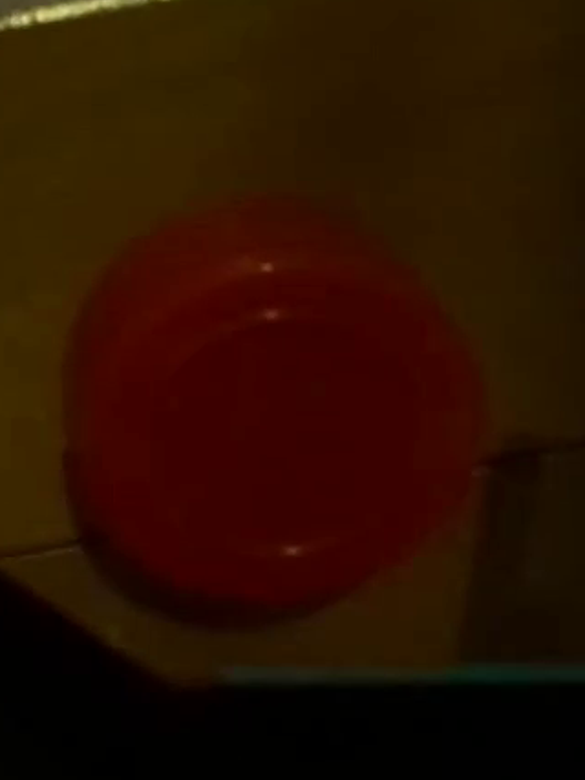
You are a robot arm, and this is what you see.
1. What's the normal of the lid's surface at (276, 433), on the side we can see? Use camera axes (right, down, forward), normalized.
[0.25, 0.44, -0.87]
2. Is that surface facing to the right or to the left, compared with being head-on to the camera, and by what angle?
15 degrees right.
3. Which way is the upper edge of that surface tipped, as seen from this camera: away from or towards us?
Towards.
